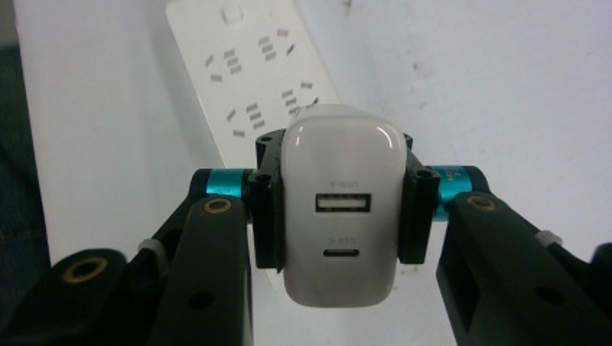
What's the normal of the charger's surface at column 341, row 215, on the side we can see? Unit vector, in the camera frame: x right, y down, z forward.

(0.00, 0.24, -0.97)

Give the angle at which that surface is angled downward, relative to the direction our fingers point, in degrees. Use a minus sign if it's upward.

-4

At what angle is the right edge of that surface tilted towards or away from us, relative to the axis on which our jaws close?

0 deg.

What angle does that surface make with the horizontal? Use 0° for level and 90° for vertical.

24 deg.

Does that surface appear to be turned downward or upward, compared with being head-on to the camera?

Downward.

